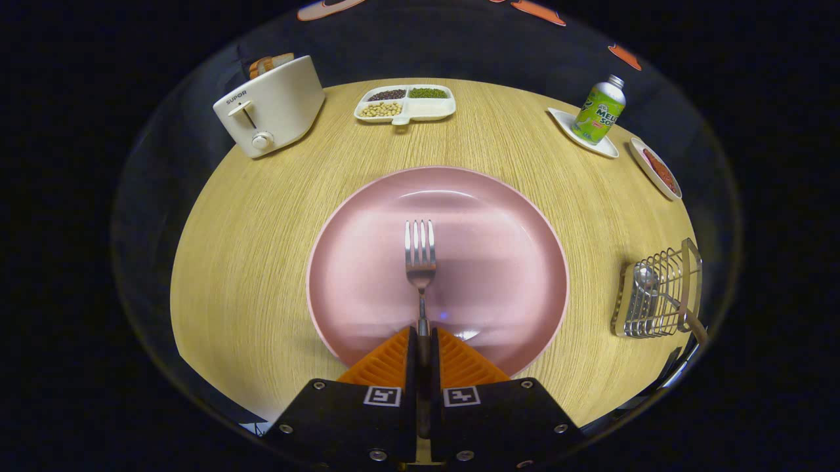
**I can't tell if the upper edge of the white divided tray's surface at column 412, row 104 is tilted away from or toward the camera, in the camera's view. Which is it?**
away

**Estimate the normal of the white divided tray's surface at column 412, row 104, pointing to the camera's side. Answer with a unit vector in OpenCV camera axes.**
x=-0.04, y=-0.41, z=-0.91

